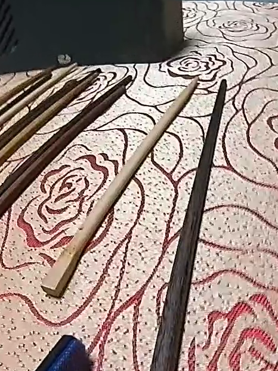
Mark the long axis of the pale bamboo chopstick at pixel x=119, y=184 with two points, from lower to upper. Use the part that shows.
x=48, y=295 and x=199, y=79
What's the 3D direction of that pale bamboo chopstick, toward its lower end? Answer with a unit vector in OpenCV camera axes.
[-0.39, 0.61, -0.69]
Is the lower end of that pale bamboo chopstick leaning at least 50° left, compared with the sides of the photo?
No
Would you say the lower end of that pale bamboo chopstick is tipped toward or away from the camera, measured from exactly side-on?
Toward
